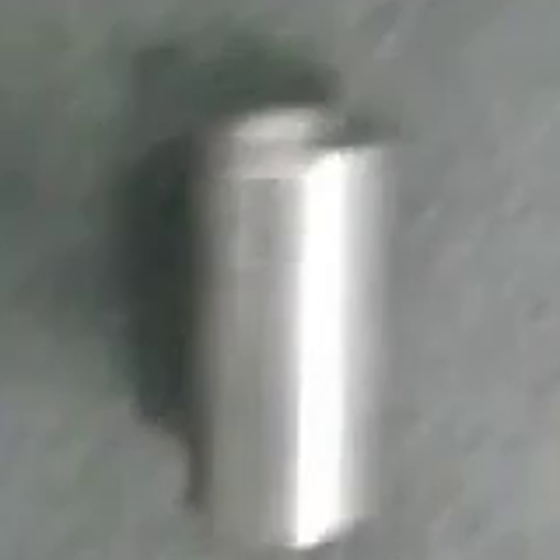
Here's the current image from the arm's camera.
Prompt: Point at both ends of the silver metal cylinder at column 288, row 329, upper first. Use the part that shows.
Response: column 293, row 106 and column 283, row 549

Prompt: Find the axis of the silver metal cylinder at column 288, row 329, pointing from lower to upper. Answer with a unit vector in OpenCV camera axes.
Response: [0.01, -0.96, -0.28]

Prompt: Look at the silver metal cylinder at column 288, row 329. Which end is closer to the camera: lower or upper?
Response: upper

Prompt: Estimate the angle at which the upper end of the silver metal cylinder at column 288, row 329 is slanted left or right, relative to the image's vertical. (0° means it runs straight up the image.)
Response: right by 1 degree

